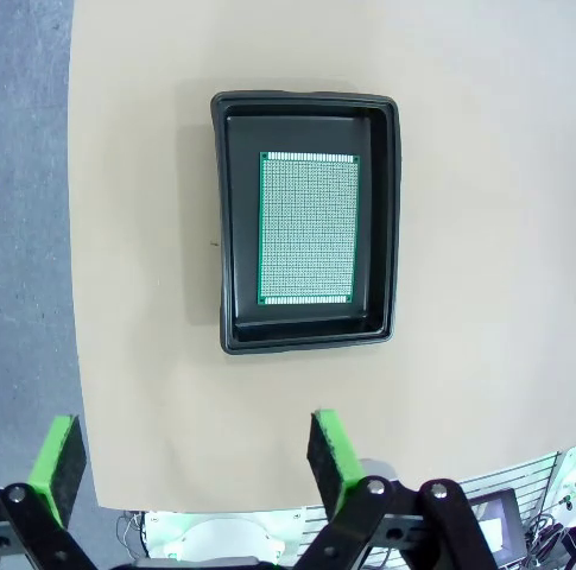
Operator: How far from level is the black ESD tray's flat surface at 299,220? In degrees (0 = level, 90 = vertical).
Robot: 0°
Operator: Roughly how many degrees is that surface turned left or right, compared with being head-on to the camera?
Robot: 14° right
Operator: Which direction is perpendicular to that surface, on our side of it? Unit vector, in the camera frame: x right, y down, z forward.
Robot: x=0.22, y=0.26, z=-0.94
